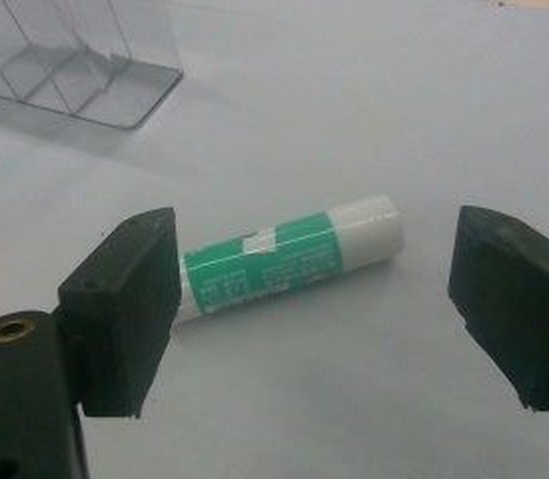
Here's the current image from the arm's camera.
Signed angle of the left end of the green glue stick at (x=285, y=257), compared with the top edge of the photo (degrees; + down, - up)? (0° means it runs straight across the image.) 17
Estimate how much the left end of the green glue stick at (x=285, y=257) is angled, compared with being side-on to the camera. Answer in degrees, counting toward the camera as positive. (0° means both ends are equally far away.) 7
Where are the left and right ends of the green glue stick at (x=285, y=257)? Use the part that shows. (x=168, y=293) and (x=401, y=221)
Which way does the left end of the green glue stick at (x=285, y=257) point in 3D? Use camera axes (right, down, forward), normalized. (-0.95, 0.29, -0.10)
